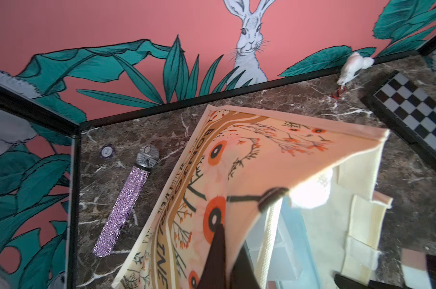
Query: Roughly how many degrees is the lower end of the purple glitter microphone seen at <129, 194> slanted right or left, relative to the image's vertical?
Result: 26° left
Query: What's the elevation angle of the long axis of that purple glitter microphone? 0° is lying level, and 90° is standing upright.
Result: 3°
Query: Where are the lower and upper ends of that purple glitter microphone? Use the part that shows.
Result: <98, 257> and <153, 145>
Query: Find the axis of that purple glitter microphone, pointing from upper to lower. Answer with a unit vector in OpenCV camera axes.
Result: [-0.37, 0.90, -0.21]
